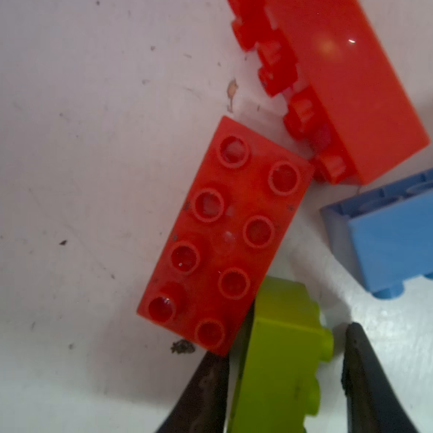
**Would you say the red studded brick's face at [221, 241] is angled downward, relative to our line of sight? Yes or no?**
yes

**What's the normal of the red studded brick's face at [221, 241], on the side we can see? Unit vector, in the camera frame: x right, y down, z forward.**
(-0.20, 0.12, -0.97)

